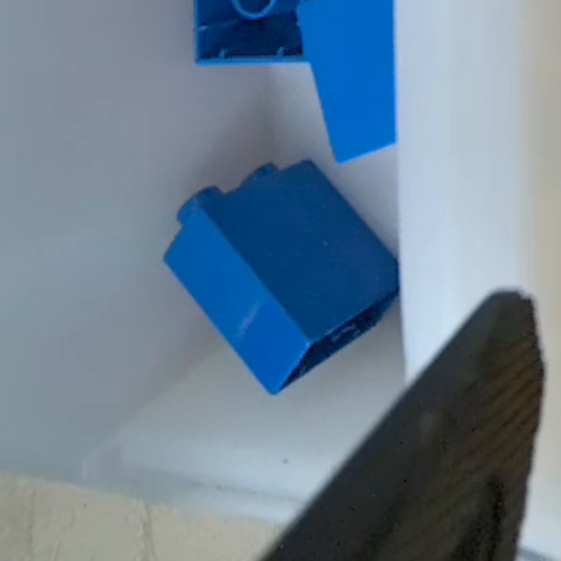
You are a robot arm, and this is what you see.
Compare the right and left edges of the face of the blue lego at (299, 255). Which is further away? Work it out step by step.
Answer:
Normal (right, down, forward): [0.38, -0.59, -0.72]
Result: the right edge
